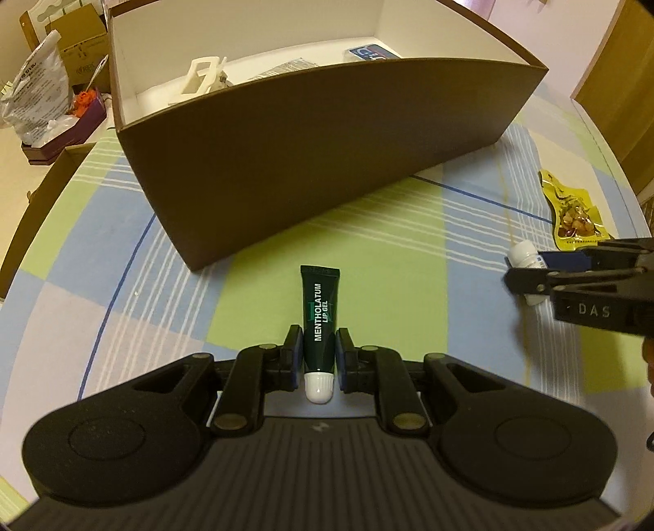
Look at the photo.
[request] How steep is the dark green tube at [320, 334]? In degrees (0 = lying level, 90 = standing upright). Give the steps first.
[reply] Ends: lower [317, 402]; upper [323, 266]
Axis, upper to lower (right, down, forward): (-0.03, 0.93, -0.37)
Up: (0.12, -0.46, -0.88)
Result: 6°
